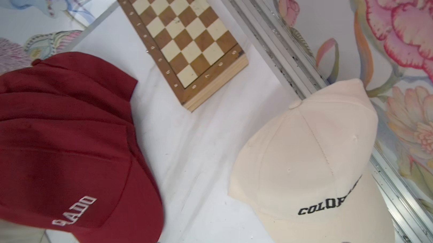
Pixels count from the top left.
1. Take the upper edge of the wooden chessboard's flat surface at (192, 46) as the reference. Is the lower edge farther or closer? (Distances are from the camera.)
Closer.
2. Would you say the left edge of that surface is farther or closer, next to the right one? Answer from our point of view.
Farther.
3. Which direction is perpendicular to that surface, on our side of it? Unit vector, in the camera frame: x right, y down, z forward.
x=-0.36, y=-0.23, z=-0.91
